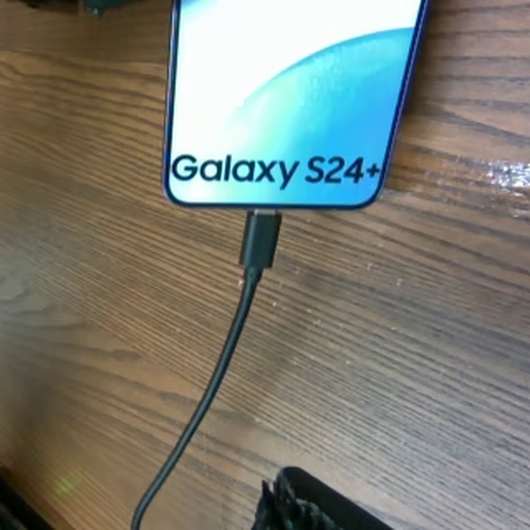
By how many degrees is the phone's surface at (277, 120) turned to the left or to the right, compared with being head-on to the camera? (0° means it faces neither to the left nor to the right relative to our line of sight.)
16 degrees right
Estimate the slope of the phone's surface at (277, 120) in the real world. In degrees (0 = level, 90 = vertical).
45 degrees
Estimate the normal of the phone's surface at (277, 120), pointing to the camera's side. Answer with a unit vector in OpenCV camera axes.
[0.26, 0.35, -0.90]
